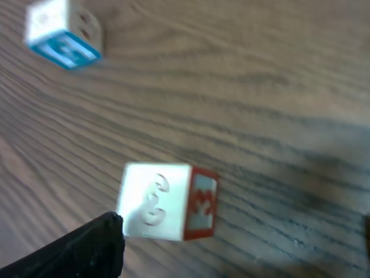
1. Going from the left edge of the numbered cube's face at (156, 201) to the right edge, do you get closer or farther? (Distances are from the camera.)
closer
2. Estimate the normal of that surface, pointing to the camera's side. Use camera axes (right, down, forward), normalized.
x=-0.48, y=-0.26, z=-0.84
